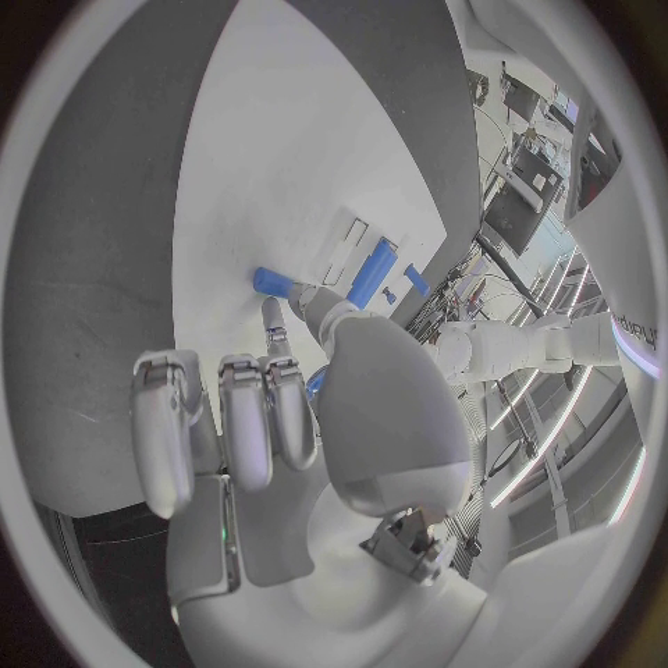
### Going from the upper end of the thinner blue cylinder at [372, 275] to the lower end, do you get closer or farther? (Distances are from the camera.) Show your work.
Ends: lower [352, 304]; upper [391, 245]
Axis, upper to lower (right, down, forward): [-0.54, 0.64, 0.55]
Result: Farther.

